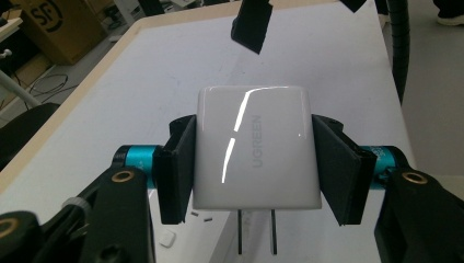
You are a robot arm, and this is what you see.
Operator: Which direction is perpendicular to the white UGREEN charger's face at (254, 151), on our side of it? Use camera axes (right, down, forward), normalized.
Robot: [-0.04, -0.32, -0.95]
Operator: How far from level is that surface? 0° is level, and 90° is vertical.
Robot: 26°
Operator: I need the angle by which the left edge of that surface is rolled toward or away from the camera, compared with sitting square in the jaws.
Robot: Away by 2°
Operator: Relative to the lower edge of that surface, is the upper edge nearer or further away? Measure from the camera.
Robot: Further away
